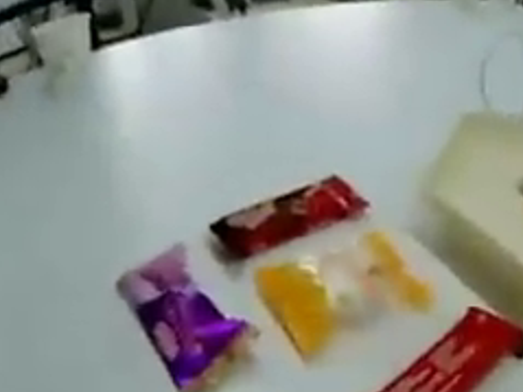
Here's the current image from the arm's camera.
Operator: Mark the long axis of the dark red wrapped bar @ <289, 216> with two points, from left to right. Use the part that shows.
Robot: <216, 245> and <362, 188>
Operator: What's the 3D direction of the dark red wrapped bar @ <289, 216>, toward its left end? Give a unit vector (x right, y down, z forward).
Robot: (-0.87, 0.32, -0.39)
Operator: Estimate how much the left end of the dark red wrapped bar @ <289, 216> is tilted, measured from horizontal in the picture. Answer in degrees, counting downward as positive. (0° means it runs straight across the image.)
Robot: 22
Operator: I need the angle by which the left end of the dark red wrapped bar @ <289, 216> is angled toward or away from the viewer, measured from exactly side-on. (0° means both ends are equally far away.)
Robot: 26° toward.
